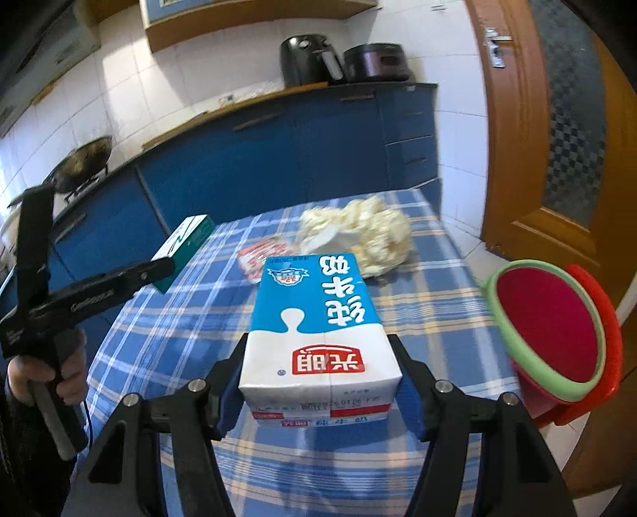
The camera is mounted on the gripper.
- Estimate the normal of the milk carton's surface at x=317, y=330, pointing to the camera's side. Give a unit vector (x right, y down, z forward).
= x=0.01, y=-0.88, z=-0.48
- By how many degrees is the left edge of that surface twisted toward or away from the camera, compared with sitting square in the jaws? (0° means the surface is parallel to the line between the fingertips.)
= 1° toward
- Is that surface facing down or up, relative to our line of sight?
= up
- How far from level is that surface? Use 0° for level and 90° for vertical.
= 16°
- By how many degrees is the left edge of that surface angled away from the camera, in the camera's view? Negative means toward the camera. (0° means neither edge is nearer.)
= -1
